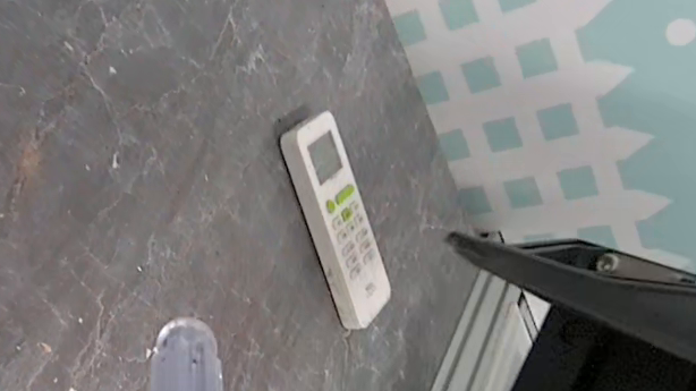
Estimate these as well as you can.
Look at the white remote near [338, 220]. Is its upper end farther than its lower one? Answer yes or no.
no
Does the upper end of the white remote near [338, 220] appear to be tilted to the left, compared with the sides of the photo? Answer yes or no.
yes
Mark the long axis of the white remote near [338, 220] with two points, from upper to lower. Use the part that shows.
[303, 118] and [373, 324]
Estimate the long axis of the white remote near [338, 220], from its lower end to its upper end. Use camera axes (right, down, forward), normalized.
x=-0.32, y=-0.92, z=-0.22
